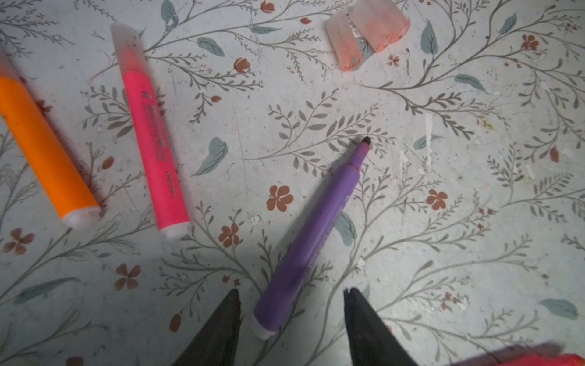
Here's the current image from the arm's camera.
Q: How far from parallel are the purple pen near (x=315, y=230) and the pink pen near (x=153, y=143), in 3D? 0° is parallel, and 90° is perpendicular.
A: 56°.
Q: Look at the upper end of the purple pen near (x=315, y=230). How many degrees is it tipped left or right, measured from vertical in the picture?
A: 30° right.
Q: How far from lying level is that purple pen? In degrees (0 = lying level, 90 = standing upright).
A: 1°.
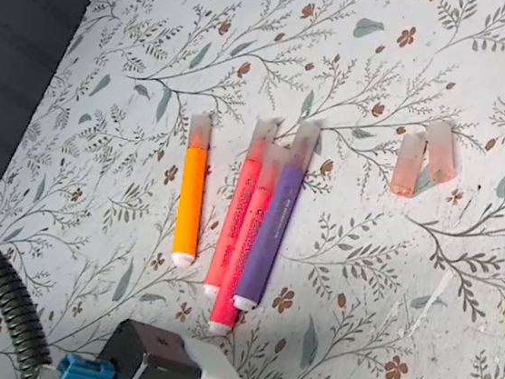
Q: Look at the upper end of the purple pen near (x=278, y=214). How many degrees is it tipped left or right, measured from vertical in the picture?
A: 20° right.
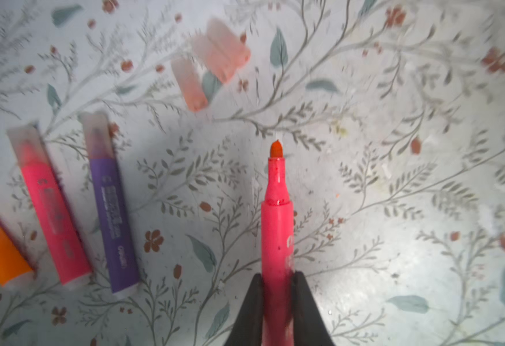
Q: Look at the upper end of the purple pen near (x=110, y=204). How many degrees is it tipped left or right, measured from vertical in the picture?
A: 11° left.
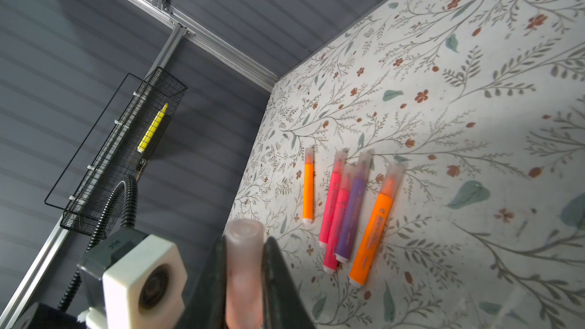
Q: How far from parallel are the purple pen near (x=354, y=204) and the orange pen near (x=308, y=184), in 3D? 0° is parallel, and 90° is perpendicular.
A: 24°.
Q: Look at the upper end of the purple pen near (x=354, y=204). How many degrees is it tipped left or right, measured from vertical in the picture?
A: 13° right.
